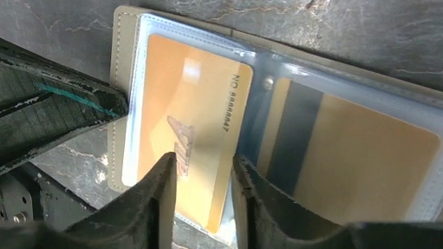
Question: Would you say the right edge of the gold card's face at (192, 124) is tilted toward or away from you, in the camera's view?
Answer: Toward me

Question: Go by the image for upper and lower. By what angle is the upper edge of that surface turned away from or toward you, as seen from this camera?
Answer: 19° toward me

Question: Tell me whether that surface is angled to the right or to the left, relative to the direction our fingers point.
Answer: To the left

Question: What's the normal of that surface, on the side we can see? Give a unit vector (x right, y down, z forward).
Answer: x=-0.50, y=0.27, z=-0.82

